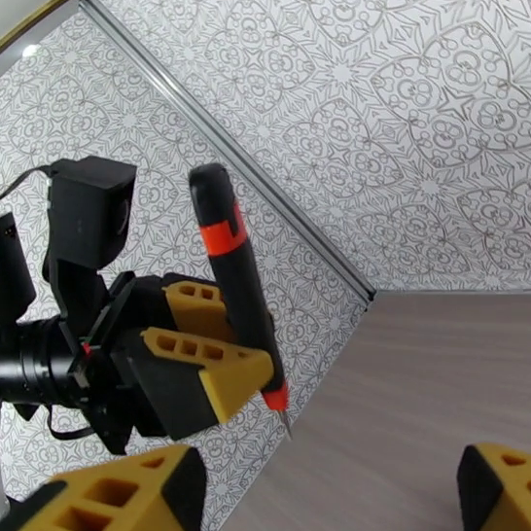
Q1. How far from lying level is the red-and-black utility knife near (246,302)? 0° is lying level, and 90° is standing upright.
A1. 59°

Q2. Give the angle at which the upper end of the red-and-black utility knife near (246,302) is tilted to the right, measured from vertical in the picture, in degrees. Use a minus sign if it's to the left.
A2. -19

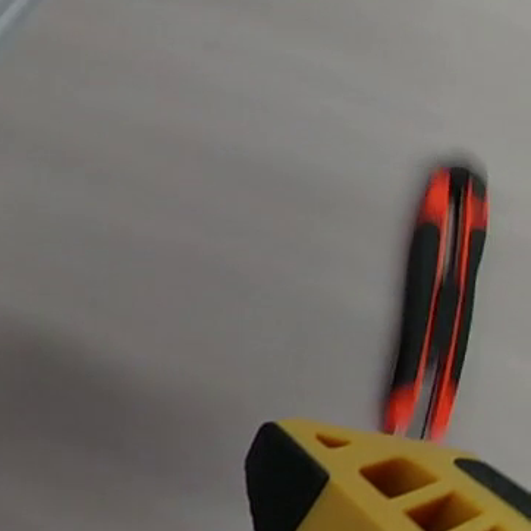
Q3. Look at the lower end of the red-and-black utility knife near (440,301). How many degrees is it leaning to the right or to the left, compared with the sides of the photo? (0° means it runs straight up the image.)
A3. left by 8°

